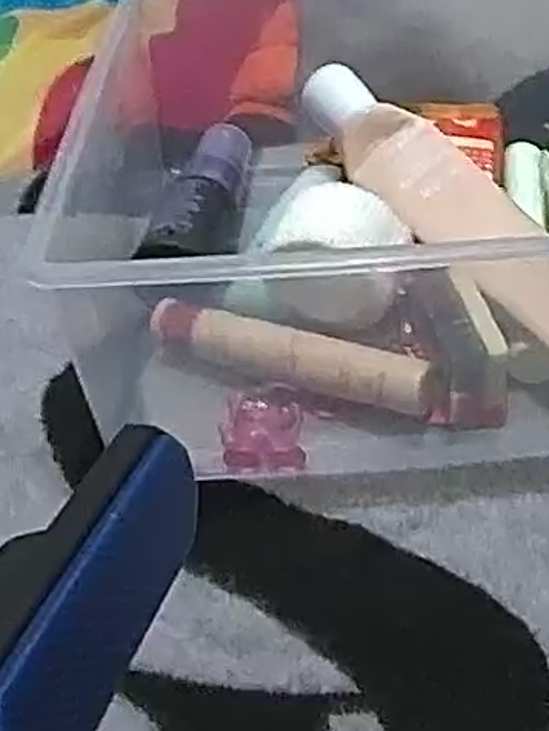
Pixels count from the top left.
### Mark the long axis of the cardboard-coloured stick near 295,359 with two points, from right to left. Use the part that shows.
441,396 and 151,317

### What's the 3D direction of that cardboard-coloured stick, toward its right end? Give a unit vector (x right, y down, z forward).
(0.94, 0.24, 0.25)

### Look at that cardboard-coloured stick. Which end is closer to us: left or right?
The left end

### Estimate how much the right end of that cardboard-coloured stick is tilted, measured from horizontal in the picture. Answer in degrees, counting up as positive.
-15

